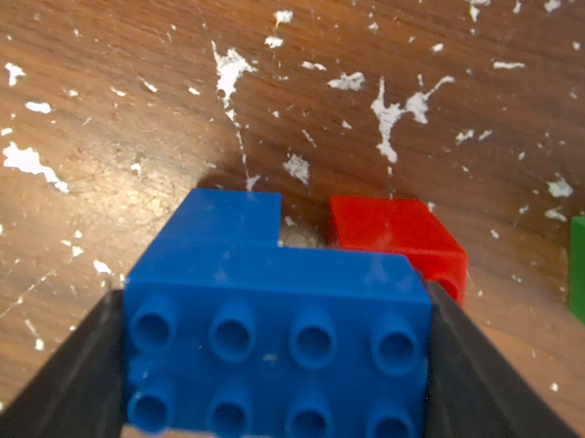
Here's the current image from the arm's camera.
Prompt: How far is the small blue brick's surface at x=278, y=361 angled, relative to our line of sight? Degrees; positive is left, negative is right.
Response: 3

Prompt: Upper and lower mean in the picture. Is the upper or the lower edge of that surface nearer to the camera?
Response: upper

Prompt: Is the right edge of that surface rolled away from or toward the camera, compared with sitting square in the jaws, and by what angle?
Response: 5° toward

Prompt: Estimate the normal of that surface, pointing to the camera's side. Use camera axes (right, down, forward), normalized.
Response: [-0.01, 0.28, -0.96]

